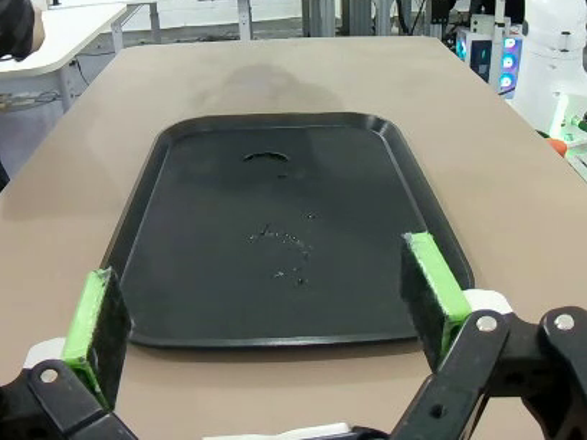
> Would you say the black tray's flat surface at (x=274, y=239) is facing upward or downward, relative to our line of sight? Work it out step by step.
Normal (right, down, forward): [-0.01, -0.81, -0.59]
Result: upward
